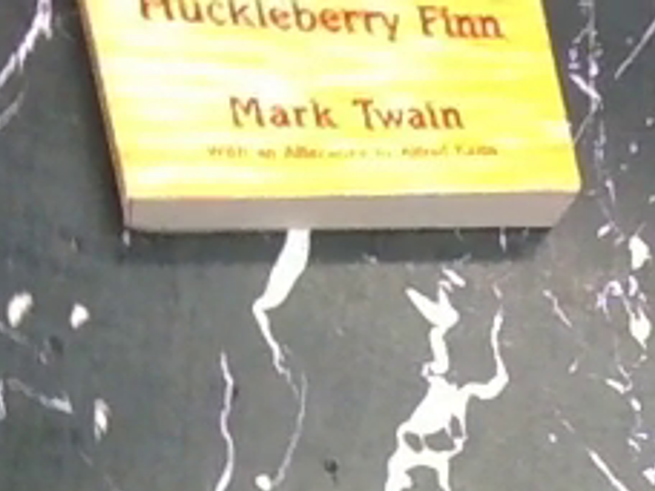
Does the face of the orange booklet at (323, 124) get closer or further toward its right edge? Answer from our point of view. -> further
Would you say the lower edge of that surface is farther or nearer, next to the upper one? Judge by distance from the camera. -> nearer
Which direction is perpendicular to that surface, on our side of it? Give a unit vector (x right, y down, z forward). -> x=0.12, y=-0.37, z=-0.92
